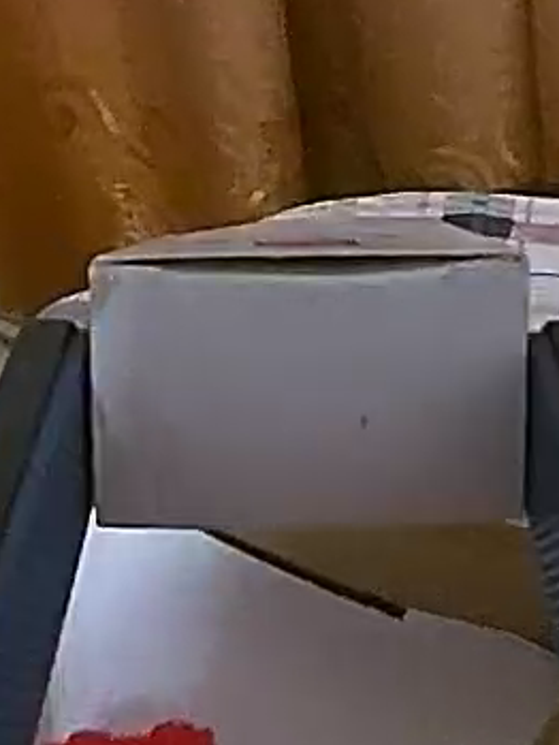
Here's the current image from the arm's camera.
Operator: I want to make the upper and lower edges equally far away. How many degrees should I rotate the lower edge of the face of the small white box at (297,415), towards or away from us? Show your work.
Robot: Normal (right, down, forward): x=-0.14, y=0.38, z=-0.92
Result: Turn it 24° towards us
